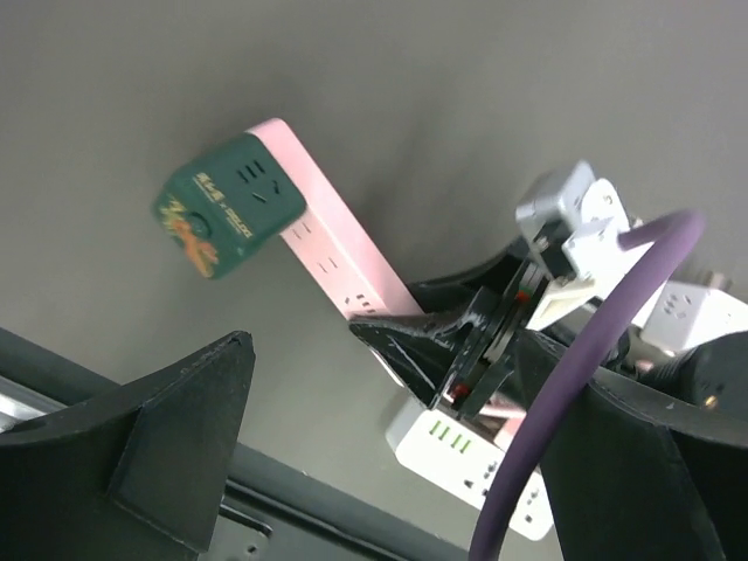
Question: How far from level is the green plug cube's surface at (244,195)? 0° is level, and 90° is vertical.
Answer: 20 deg

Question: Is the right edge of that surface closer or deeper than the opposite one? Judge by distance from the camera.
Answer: deeper

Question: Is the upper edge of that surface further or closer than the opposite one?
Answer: further

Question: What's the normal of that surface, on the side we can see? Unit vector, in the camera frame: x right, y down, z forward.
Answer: [0.46, -0.09, -0.88]

